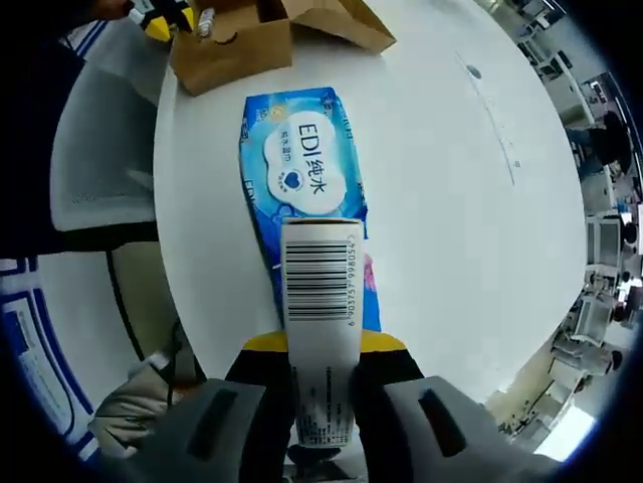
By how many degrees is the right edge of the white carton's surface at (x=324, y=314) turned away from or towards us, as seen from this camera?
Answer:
4° away
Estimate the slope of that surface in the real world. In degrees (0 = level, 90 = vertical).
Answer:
2°
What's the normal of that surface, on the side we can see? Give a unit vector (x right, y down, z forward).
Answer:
[0.05, -0.02, -1.00]
